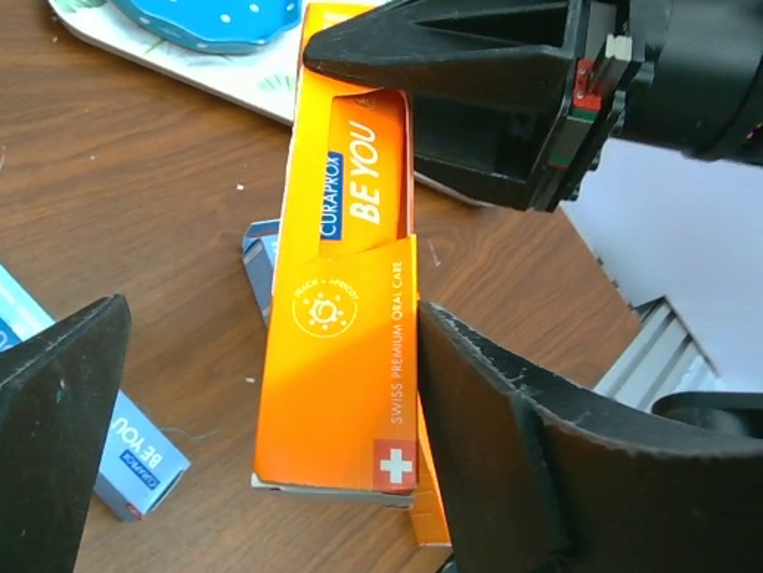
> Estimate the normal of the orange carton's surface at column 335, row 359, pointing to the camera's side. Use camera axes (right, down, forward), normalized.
[0.01, -0.44, -0.90]
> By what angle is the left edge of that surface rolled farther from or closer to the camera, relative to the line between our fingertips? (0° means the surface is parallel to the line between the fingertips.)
7° farther from the camera
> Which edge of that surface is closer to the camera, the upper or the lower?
The lower edge
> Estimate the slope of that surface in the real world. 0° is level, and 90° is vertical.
35°
